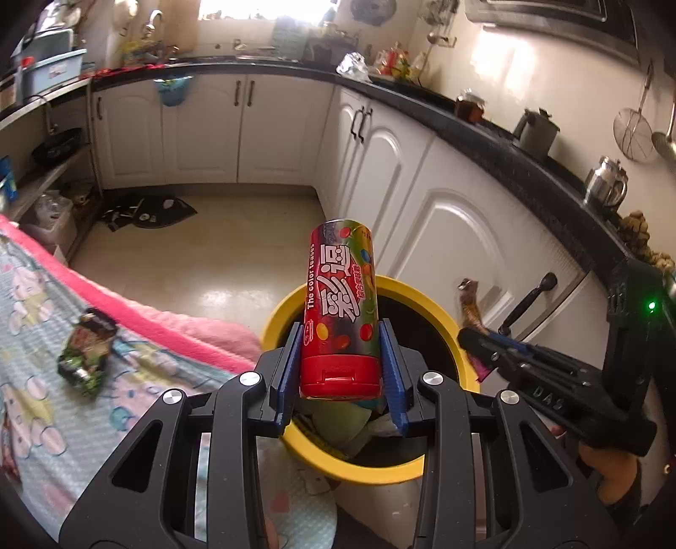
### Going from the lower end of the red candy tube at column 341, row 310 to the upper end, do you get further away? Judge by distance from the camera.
yes

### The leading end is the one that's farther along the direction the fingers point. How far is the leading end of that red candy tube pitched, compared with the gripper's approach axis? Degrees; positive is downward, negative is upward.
-41

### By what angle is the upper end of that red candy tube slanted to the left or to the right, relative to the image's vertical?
right by 2°

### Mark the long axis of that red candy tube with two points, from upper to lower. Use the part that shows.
column 343, row 220 and column 338, row 399

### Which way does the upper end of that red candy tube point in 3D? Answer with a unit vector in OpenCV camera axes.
[0.03, -0.84, 0.53]

